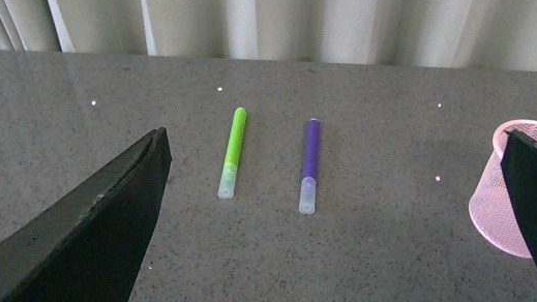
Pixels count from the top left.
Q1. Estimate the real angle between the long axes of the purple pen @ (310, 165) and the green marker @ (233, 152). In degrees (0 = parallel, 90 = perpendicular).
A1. 5 deg

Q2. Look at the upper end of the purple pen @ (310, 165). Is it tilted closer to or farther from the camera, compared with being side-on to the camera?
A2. farther from the camera

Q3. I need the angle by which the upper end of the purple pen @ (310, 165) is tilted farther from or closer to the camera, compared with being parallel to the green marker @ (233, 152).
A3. farther from the camera by 3 deg

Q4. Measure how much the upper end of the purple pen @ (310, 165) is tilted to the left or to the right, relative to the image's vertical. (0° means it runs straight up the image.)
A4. to the right by 4 deg

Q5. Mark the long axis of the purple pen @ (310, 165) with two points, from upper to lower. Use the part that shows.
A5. (314, 119) and (306, 213)

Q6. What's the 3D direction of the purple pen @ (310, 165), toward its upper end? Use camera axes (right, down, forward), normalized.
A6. (0.14, -0.70, 0.70)

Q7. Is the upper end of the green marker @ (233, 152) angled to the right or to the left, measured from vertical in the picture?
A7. to the right

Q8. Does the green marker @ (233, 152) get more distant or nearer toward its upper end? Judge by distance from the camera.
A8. more distant

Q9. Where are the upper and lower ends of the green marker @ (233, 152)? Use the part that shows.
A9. (241, 107) and (224, 198)

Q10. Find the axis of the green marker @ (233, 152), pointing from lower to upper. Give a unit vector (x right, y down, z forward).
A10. (0.07, -0.75, 0.66)

